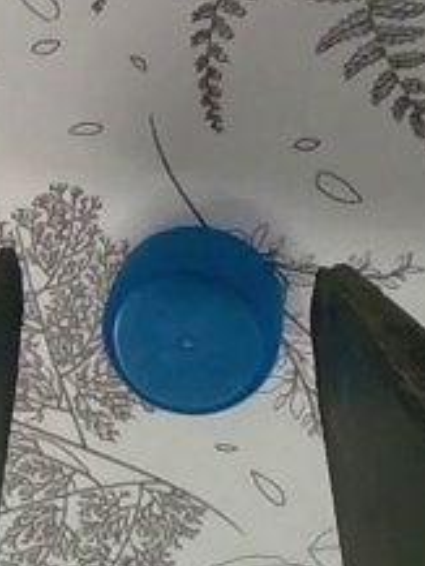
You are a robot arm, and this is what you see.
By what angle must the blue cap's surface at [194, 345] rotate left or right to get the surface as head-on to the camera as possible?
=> Turn it 6 degrees left.
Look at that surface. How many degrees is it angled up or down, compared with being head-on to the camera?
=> 34 degrees down.
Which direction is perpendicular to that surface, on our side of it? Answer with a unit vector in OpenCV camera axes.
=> [0.10, 0.51, -0.85]
